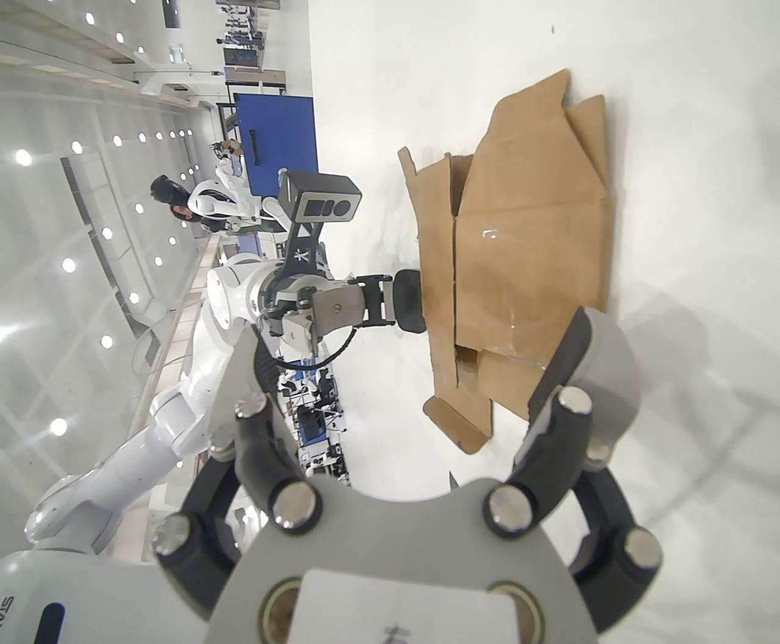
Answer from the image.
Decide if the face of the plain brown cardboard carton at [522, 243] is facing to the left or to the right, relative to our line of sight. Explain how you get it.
Normal (right, down, forward): (-0.86, 0.20, -0.46)
Result: to the left
